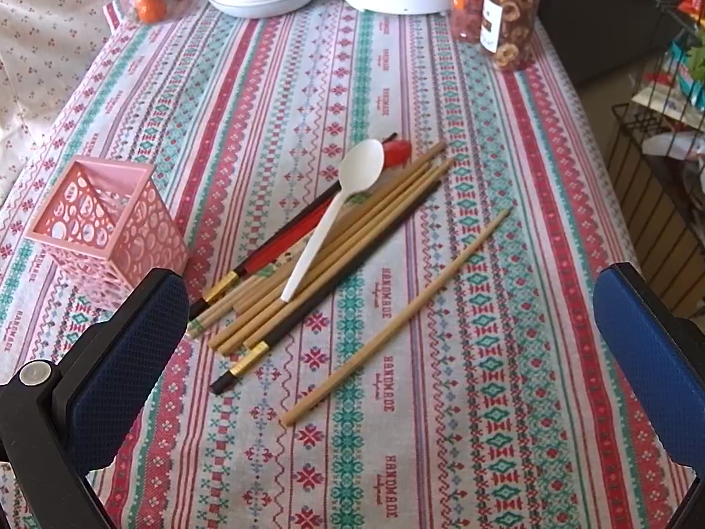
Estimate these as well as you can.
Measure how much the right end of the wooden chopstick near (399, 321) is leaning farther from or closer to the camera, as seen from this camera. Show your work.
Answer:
Ends: right (509, 208); left (283, 424)
Axis, left to right (right, down, forward): [0.72, -0.61, 0.33]
Result: Farther from the camera by 21°.
